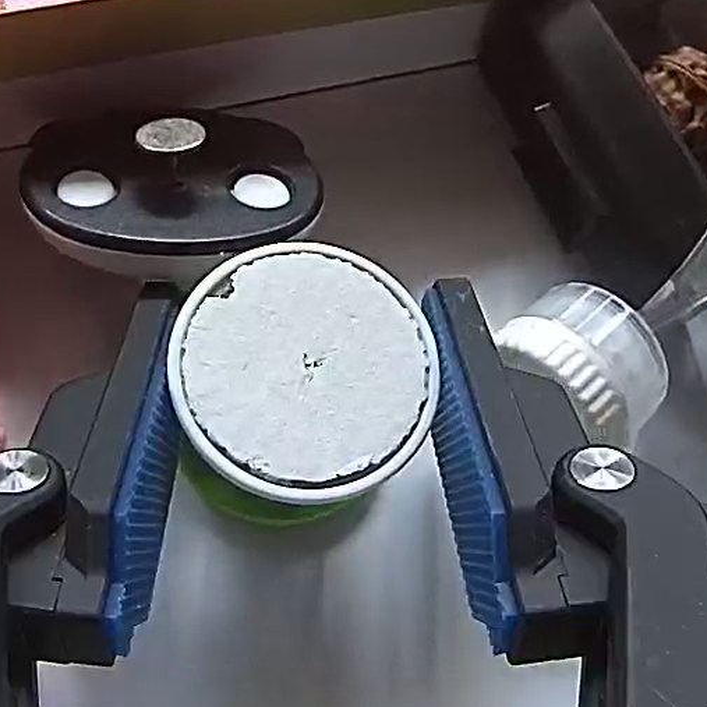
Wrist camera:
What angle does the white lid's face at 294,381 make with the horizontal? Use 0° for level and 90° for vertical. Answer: 3°
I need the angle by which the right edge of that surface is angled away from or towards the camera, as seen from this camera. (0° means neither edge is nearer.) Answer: 8° away
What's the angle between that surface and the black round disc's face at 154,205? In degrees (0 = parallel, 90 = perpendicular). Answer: 17°
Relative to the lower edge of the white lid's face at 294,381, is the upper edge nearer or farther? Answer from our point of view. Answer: Farther
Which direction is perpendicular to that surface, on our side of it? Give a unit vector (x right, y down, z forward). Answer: x=0.19, y=-0.31, z=-0.93
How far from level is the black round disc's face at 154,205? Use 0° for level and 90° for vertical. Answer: 17°
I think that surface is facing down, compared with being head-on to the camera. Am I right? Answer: No
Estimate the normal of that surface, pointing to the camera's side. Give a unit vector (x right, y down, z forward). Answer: x=0.20, y=-0.58, z=-0.79
